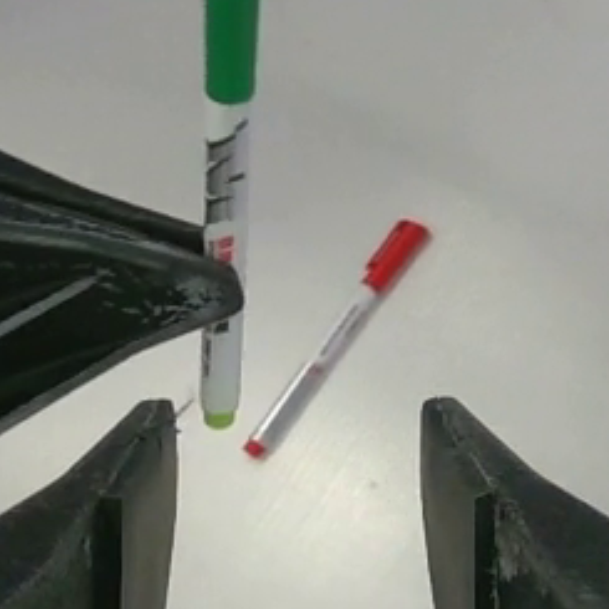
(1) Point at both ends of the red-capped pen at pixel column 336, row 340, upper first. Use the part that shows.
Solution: column 419, row 222 and column 253, row 458
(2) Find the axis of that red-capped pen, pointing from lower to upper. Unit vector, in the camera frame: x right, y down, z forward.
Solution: (0.58, -0.81, 0.06)
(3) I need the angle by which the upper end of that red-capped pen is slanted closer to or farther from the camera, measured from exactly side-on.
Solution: farther by 3°
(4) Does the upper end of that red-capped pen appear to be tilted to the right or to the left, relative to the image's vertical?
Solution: right
